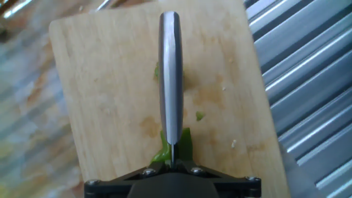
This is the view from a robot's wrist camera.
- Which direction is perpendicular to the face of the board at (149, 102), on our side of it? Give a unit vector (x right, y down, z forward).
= [-0.01, 0.00, -1.00]
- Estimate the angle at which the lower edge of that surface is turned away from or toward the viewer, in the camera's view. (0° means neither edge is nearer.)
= 1° away
